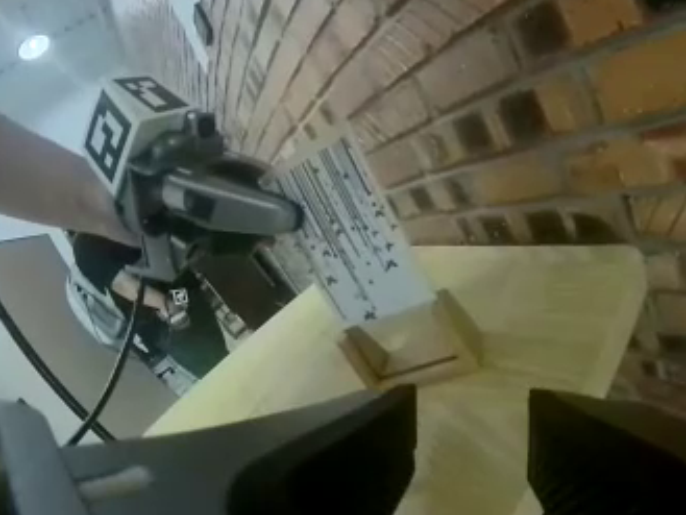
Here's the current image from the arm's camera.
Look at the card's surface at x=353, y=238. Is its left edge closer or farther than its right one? Farther
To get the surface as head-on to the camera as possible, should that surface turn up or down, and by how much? Turn it up by 19°
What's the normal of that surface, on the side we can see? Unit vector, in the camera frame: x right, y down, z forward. x=-0.47, y=0.34, z=-0.81
